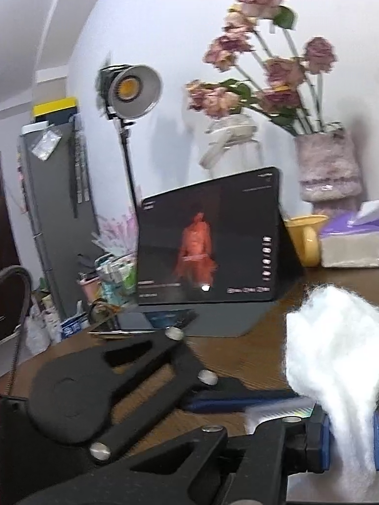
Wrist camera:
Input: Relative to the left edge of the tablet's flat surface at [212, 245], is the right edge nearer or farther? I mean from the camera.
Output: Nearer.
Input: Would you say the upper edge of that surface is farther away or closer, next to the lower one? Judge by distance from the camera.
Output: Farther away.
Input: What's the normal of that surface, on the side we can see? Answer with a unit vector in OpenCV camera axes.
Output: [-0.67, -0.14, -0.73]
